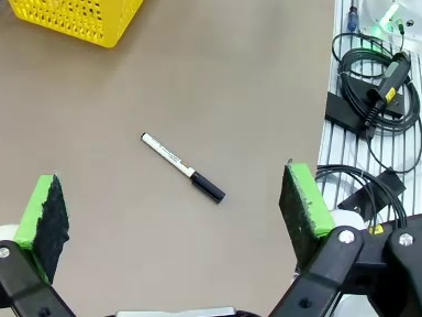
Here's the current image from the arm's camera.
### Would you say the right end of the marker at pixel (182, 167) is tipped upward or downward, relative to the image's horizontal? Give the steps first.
Ends: right (222, 199); left (142, 134)
Result: Downward.

